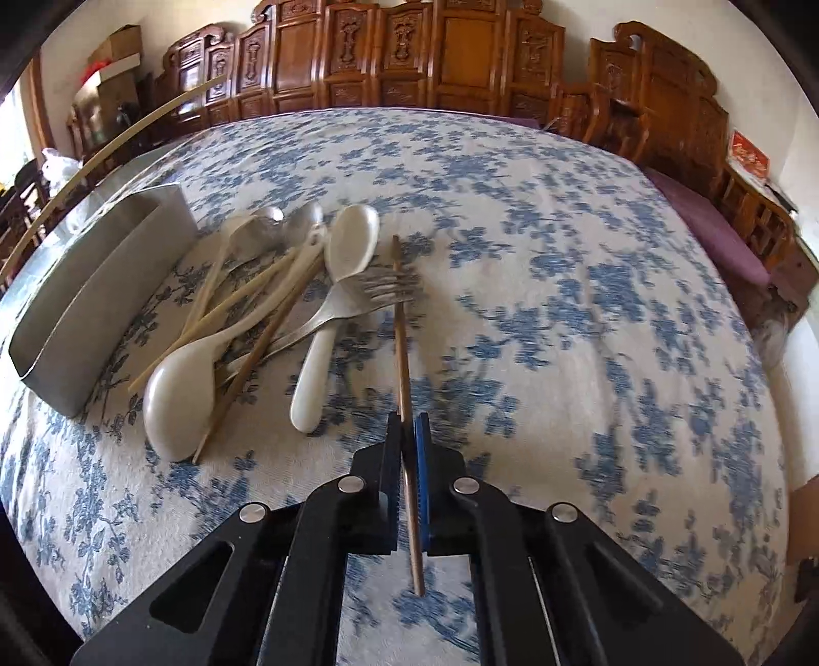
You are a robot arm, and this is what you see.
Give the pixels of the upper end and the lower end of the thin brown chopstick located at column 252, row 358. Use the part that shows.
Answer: column 323, row 258 and column 194, row 463
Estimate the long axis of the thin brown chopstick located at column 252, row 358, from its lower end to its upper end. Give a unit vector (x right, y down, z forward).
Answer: (0.28, -0.74, 0.61)
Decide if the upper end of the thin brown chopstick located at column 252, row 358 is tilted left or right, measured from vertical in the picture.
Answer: Right.
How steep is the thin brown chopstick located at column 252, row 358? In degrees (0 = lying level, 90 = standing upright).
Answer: 2 degrees.
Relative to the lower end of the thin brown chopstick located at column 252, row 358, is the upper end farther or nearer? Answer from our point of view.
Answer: Farther.
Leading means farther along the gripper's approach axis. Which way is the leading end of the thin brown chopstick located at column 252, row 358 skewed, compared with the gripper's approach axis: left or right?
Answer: Right.
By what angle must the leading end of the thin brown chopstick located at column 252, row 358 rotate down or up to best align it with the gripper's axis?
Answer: Turn it down by 38 degrees.
